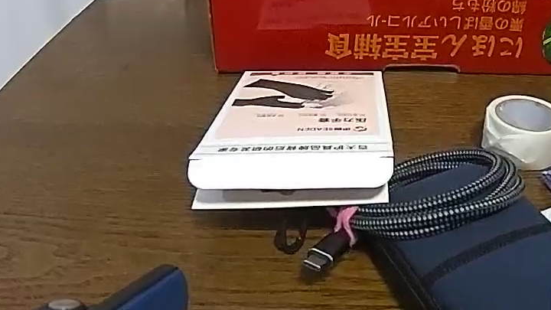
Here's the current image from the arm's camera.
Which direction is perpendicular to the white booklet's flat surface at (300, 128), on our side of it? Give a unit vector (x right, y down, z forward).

(-0.08, -0.91, -0.41)

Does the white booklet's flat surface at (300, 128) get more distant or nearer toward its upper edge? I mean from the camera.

More distant

